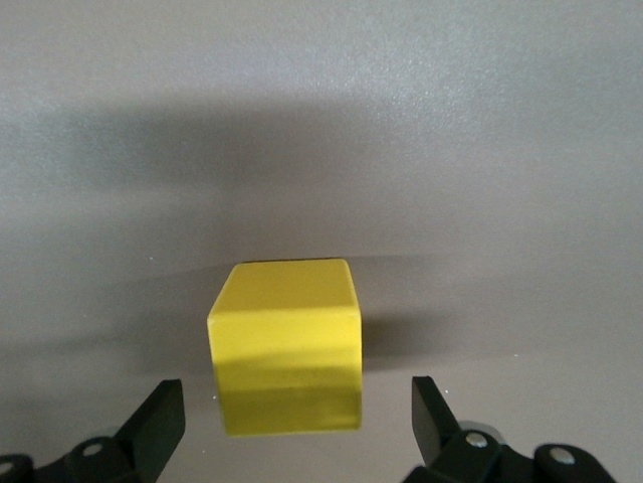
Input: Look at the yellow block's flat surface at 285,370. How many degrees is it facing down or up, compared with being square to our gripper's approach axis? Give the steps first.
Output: Normal (right, down, forward): [-0.01, 0.24, -0.97]
Fingers: [0.00, -0.11, 0.99]
Result: down by 7 deg
